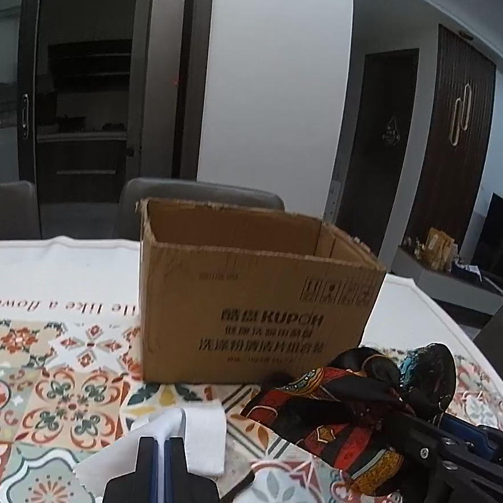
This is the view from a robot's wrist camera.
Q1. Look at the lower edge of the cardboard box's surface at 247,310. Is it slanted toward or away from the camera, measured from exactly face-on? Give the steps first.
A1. Normal (right, down, forward): [0.26, 0.41, -0.87]
Result: away from the camera

